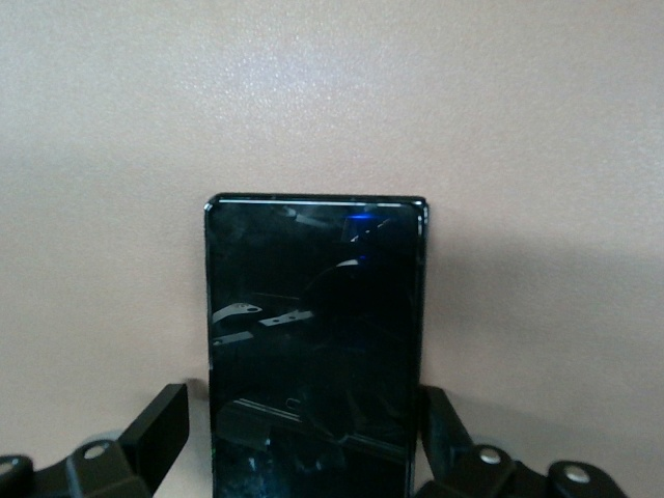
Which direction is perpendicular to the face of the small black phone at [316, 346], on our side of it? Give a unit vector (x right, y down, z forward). [-0.12, 0.15, -0.98]
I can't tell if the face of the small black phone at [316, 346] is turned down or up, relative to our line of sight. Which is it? Down
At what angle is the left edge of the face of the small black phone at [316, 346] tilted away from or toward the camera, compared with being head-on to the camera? Away from the camera by 10 degrees
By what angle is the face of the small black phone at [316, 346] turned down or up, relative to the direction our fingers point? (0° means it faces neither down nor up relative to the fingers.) Down by 2 degrees
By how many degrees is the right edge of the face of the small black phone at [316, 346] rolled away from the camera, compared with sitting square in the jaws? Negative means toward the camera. -7
